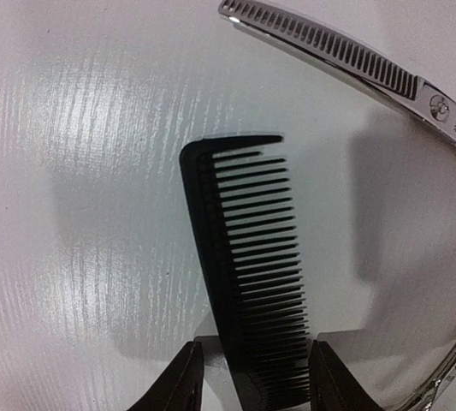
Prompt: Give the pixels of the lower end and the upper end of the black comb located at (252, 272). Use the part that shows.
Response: (275, 410) and (232, 134)

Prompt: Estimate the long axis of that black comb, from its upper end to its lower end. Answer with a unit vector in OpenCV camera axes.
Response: [0.15, 0.97, 0.19]

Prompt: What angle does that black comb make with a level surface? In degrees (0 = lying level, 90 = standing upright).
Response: 1°

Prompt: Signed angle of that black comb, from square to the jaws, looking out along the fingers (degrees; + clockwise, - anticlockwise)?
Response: -7

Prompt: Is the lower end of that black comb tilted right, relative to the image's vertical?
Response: Yes

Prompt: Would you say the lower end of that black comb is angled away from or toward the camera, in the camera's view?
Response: Away from the camera

